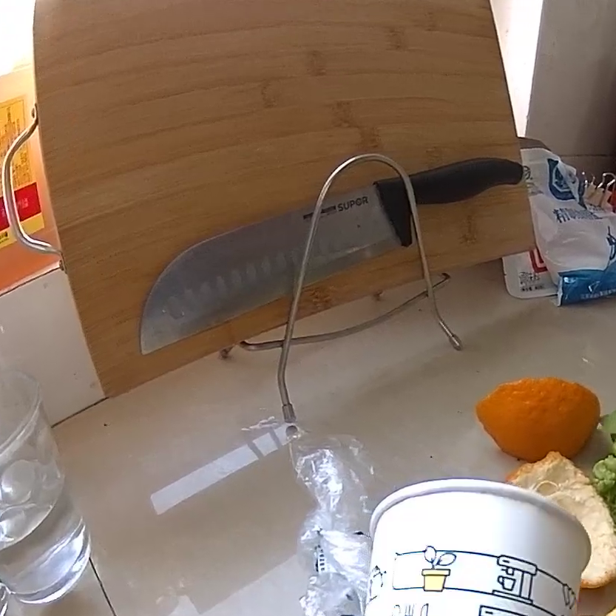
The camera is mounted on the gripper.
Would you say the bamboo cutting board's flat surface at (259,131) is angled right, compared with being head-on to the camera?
Yes
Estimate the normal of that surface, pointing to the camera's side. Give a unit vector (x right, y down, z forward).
x=0.45, y=-0.04, z=-0.89
